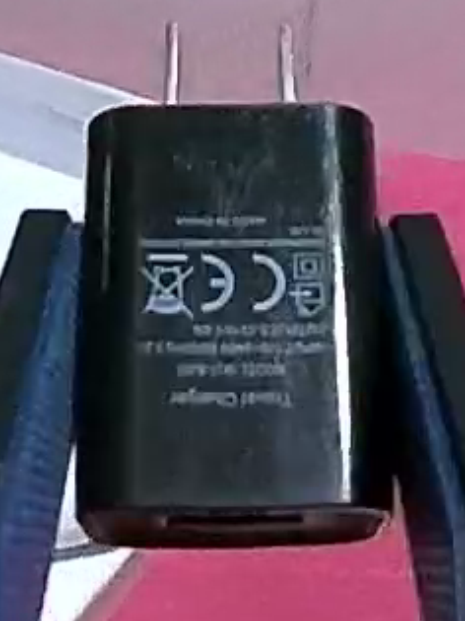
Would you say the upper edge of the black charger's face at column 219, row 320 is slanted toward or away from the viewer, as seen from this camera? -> Away.
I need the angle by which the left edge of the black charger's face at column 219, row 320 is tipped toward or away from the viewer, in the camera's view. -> 1° away.
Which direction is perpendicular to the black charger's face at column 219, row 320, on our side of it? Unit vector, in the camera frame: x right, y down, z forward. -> [-0.01, -0.30, -0.95]
